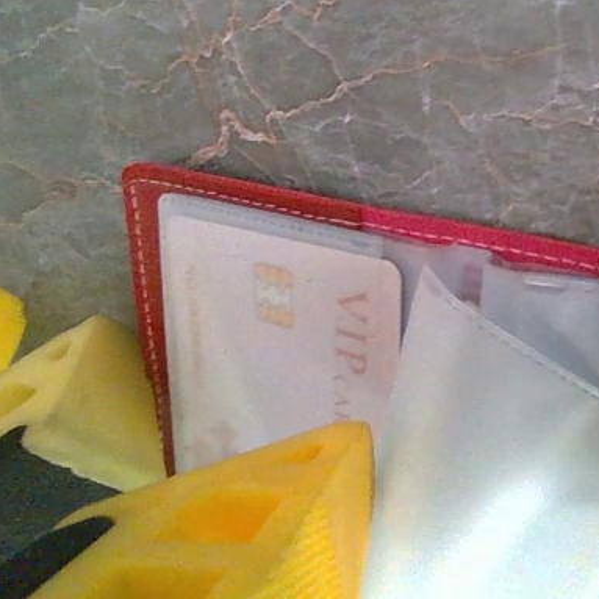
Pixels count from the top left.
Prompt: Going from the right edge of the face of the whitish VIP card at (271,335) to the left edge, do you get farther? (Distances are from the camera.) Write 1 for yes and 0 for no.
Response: 1

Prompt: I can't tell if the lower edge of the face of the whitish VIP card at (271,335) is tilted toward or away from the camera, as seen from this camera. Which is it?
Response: Away

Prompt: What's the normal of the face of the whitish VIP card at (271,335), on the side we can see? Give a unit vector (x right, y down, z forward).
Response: x=-0.60, y=0.29, z=-0.75

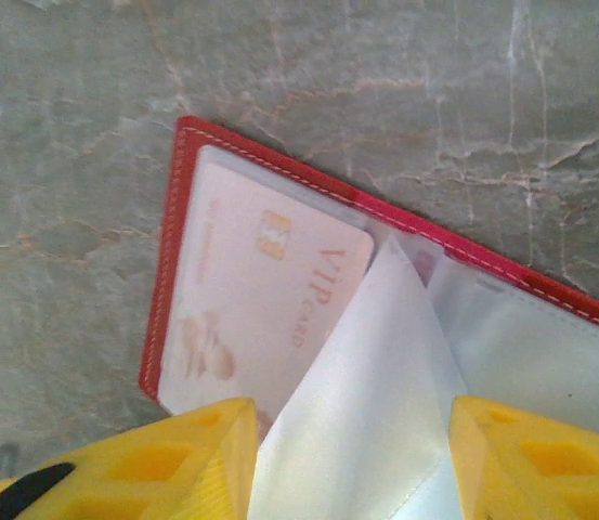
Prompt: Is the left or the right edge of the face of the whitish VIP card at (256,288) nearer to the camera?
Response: The right edge

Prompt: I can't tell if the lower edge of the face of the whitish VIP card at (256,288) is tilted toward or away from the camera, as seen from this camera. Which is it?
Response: Away

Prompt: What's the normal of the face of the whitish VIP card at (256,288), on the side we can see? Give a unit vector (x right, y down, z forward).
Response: x=-0.58, y=0.15, z=-0.80

